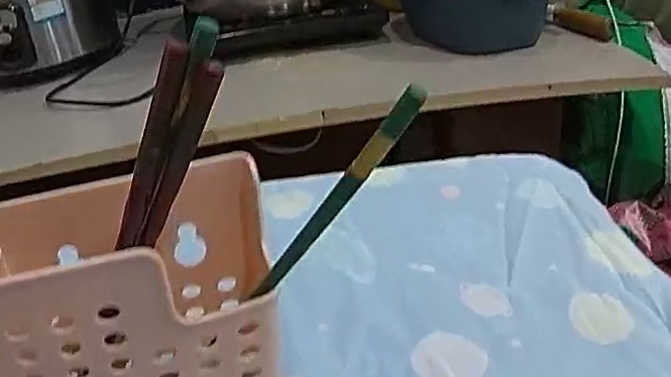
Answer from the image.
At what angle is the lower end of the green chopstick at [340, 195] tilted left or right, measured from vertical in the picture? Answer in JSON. {"direction": "left", "degrees": 38}
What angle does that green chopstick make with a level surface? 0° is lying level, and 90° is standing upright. 55 degrees.
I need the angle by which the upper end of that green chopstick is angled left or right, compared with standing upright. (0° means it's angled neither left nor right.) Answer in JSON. {"direction": "right", "degrees": 33}
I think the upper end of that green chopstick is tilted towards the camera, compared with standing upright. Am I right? Yep.
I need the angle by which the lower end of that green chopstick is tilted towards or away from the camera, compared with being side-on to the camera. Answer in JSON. {"direction": "away", "degrees": 36}
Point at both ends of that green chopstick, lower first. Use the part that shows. [253, 300] and [421, 88]
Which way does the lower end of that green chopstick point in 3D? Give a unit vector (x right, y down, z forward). [-0.52, 0.64, 0.56]
